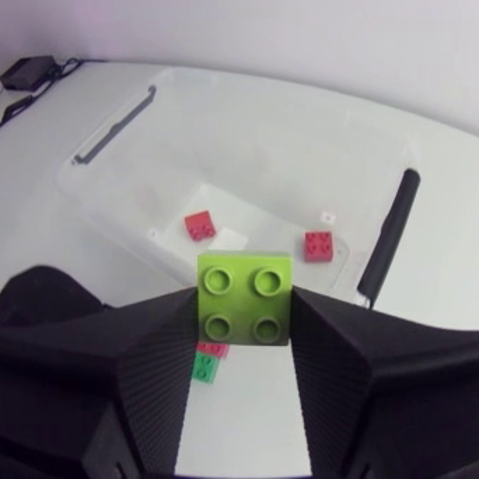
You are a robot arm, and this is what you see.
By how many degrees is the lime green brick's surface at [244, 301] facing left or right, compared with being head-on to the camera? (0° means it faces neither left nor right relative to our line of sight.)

Left by 3 degrees

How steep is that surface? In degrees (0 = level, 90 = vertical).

30 degrees

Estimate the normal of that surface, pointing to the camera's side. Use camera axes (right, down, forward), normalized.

x=-0.06, y=0.04, z=-1.00

